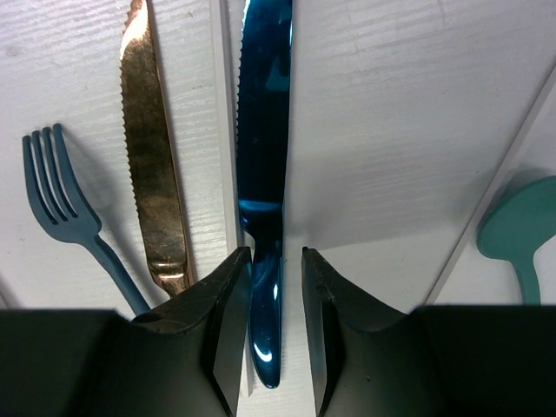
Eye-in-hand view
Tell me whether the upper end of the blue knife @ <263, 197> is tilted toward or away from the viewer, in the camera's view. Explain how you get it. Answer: Ends: upper <261, 0>; lower <266, 388>
Axis, lower to upper (right, down, forward): x=0.00, y=-0.92, z=-0.40
Result: toward
